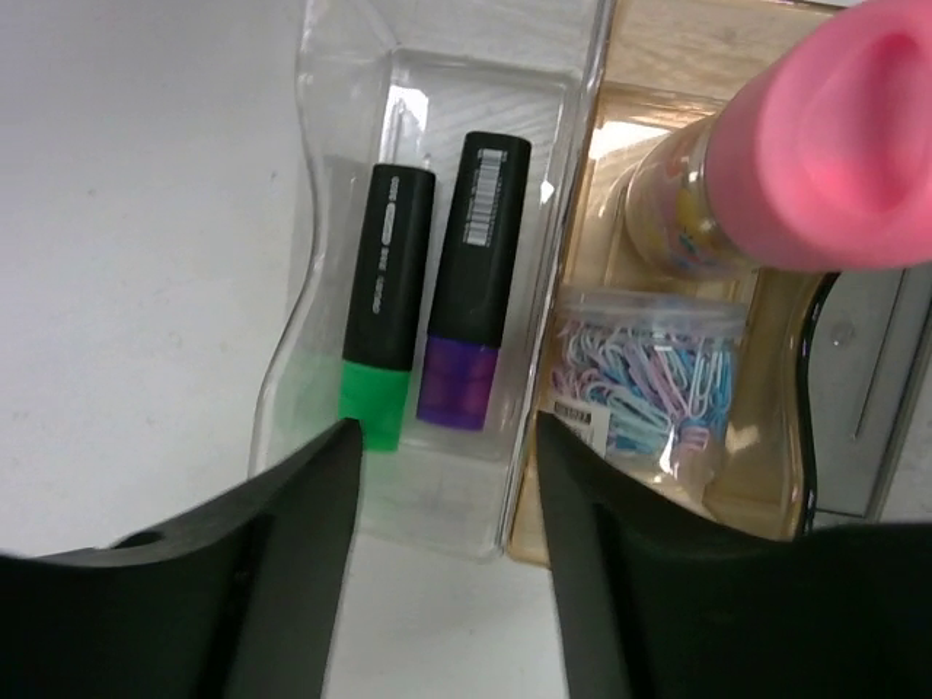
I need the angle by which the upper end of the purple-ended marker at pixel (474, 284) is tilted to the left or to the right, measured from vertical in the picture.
right by 10°
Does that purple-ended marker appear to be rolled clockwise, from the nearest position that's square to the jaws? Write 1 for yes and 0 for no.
1
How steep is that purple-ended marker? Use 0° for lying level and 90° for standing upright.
2°
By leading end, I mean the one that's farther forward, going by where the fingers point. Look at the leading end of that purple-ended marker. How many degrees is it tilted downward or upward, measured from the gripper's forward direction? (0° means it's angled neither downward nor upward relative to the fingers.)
up by 48°
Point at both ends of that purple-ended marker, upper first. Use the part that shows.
(500, 134) and (449, 427)
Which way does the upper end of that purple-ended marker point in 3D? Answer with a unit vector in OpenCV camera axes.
[0.17, -0.98, -0.12]
